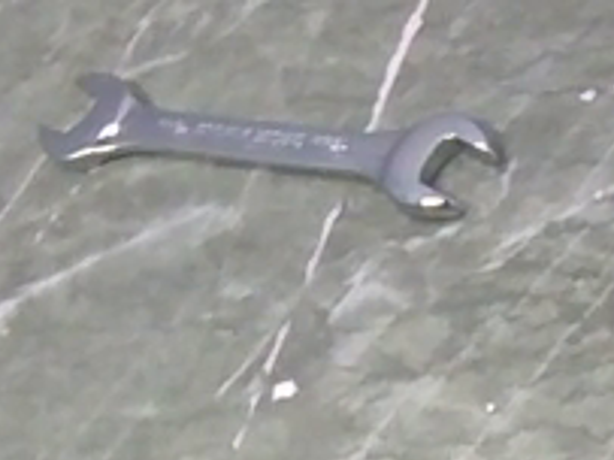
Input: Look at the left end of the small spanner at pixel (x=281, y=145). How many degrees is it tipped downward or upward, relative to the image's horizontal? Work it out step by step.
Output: Ends: left (x=38, y=112); right (x=503, y=176)
Result: 8° upward.
